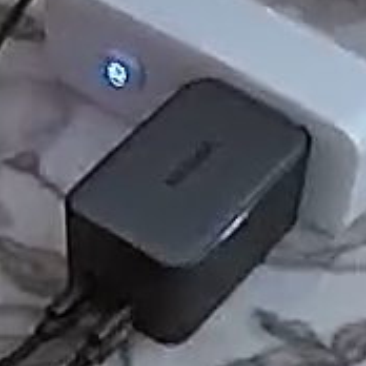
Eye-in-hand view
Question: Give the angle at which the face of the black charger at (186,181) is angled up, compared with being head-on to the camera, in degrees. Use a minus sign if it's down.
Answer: 40

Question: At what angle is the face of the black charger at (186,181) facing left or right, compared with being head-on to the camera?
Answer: right by 6 degrees

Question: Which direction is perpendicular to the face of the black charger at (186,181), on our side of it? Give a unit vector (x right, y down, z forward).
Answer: (0.07, -0.64, -0.77)

